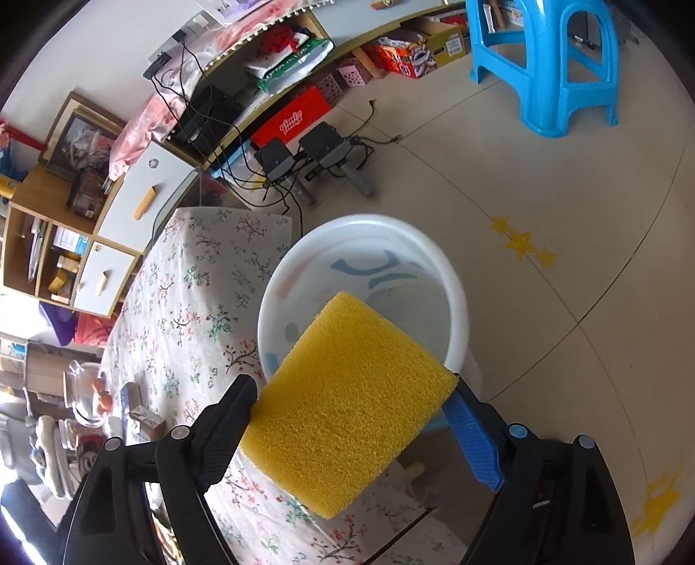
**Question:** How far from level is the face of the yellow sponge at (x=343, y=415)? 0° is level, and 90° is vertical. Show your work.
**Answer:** Normal (right, down, forward): [-0.13, -0.30, -0.95]
Up: [-0.42, -0.28, -0.86]
Result: 18°

